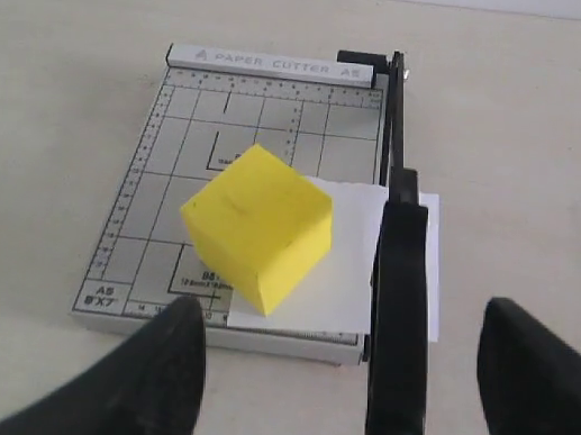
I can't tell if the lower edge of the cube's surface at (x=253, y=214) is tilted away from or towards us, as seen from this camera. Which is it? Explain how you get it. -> Normal (right, down, forward): x=-0.05, y=-0.49, z=-0.87
Result: towards us
